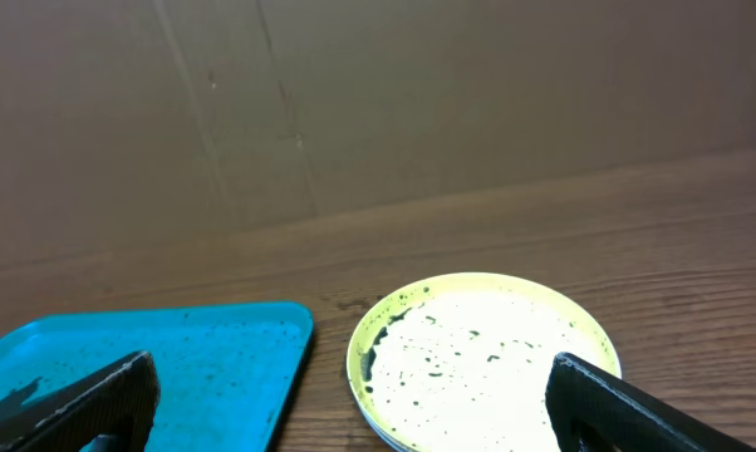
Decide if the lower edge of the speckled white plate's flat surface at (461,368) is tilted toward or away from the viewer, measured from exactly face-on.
toward

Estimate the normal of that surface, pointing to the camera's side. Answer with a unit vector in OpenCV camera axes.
x=-0.17, y=-0.87, z=-0.47

